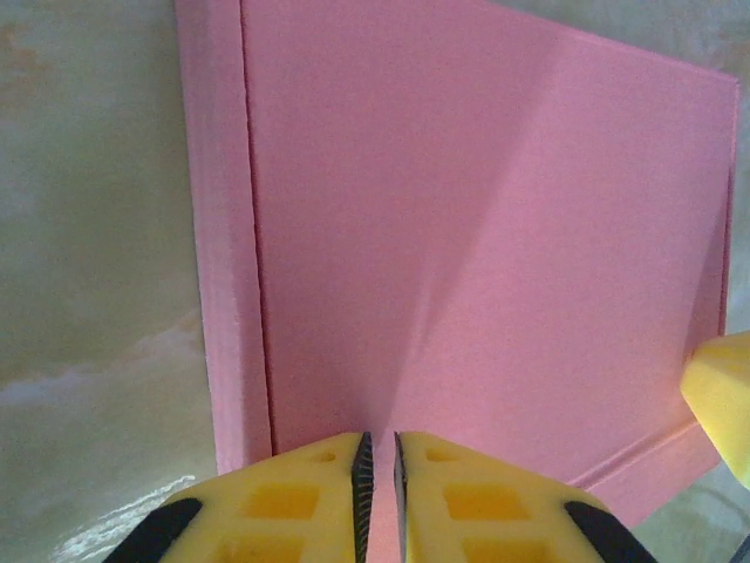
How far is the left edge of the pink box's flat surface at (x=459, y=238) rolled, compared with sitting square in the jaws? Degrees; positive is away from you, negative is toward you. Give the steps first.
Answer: Normal (right, down, forward): x=0.51, y=0.09, z=-0.85
Line between the fingertips: x=1.00, y=0.01, z=-0.02
Result: -32
